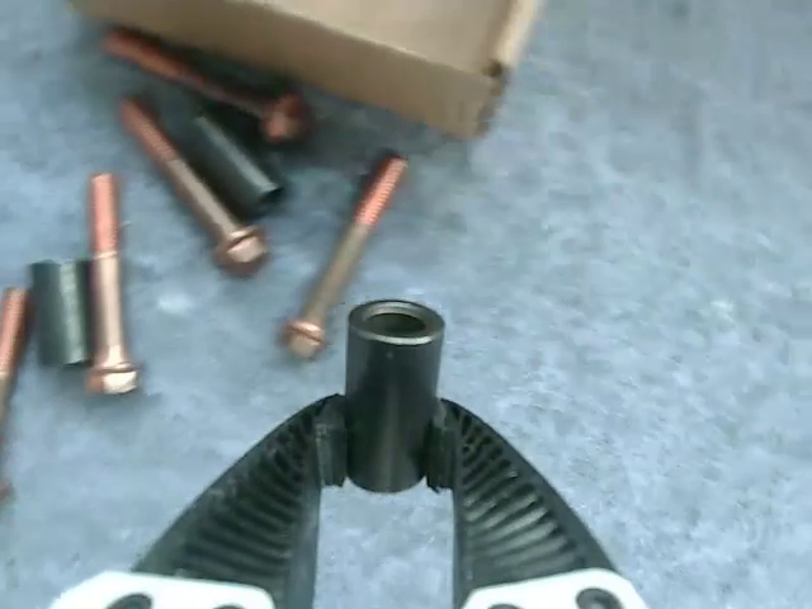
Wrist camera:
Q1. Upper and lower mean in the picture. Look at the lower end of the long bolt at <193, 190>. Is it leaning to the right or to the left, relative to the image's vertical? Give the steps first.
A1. Ends: lower <257, 269>; upper <122, 101>
Result: Right.

